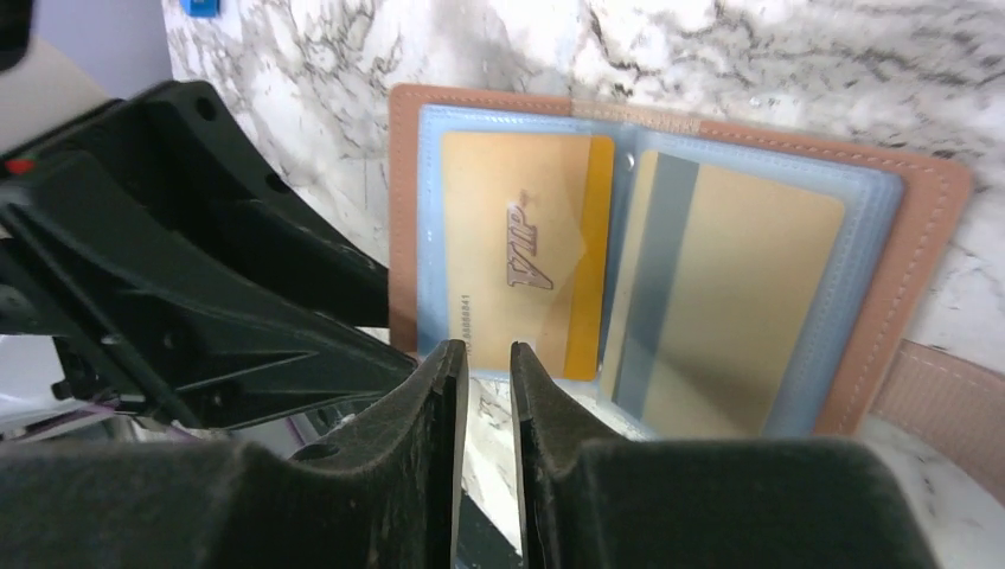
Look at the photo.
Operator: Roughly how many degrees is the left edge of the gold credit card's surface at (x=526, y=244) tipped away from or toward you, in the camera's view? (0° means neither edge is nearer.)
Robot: 10 degrees away from me.
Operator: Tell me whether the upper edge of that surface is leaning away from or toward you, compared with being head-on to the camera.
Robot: Toward me.
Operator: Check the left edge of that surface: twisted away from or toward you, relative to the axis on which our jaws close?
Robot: Away from me.
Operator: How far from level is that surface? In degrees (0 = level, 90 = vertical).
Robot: 35 degrees.
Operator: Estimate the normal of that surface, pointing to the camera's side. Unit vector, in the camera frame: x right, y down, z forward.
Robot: (-0.20, 0.38, -0.90)
